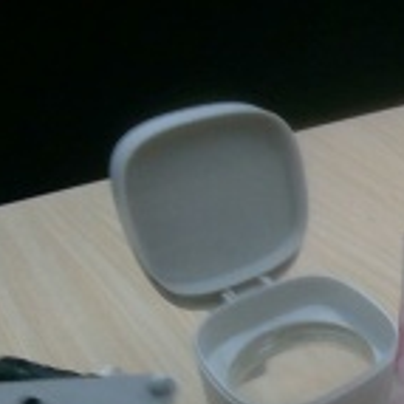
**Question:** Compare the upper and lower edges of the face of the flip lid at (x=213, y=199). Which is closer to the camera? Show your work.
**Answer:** Normal (right, down, forward): [0.45, 0.34, -0.83]
Result: Upper.

